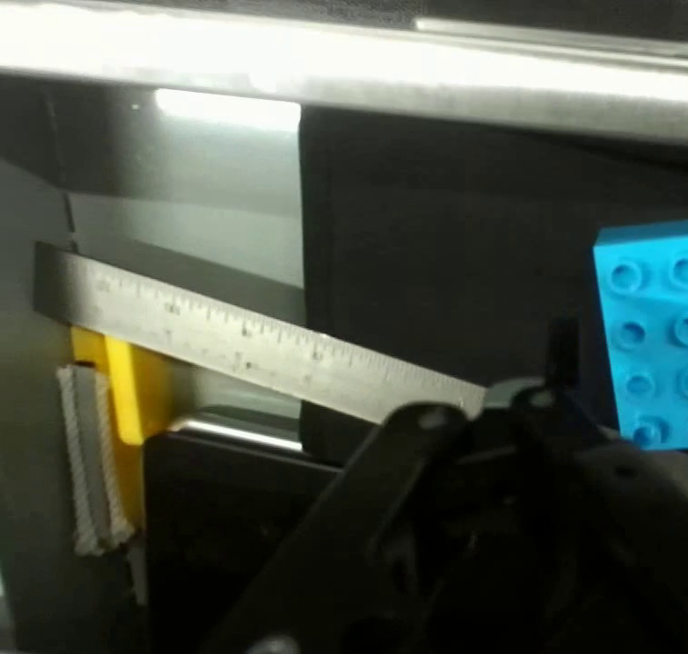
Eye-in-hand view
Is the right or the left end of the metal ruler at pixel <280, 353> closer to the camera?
the right end
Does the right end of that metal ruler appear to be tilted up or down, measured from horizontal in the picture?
down
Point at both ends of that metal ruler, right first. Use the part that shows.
<482, 410> and <20, 279>
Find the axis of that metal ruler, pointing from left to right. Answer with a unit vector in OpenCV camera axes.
(0.89, 0.27, -0.37)
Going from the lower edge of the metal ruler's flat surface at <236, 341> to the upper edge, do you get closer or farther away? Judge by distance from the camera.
closer
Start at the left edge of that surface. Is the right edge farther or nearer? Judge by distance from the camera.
nearer
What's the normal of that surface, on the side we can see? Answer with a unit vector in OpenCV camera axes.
(-0.44, 0.19, -0.88)
